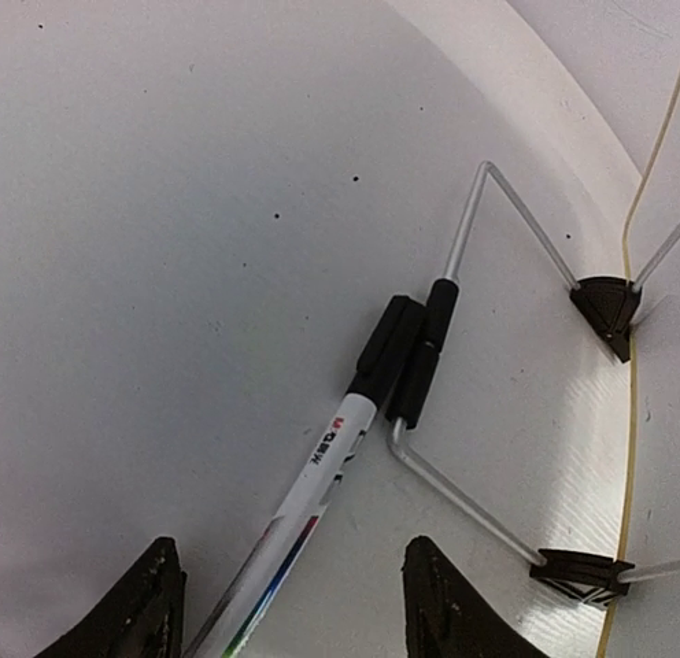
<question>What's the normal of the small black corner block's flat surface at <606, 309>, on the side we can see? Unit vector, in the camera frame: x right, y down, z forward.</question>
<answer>x=-0.48, y=0.73, z=-0.48</answer>
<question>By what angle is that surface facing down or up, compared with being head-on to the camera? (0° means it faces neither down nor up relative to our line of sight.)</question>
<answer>46° down</answer>
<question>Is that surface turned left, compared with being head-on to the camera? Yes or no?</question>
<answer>yes</answer>
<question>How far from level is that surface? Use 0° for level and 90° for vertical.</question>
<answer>83°</answer>
